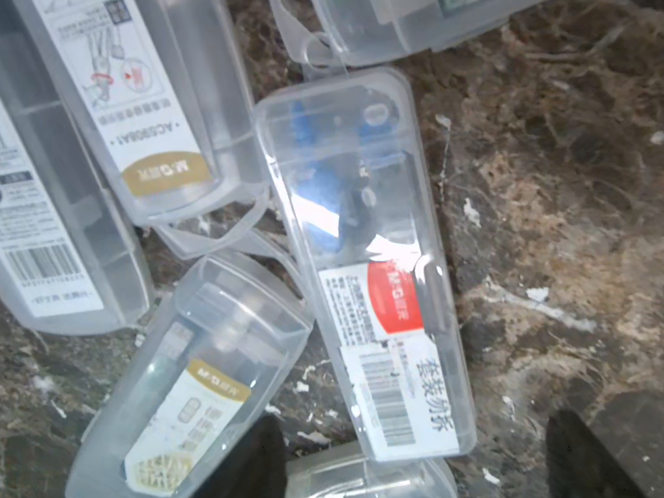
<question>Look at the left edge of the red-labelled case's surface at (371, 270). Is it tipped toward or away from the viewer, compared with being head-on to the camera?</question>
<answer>Away.</answer>
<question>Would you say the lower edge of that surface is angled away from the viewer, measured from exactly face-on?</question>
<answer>Yes.</answer>
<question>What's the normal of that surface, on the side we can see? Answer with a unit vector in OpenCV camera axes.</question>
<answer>x=-0.21, y=0.49, z=-0.84</answer>
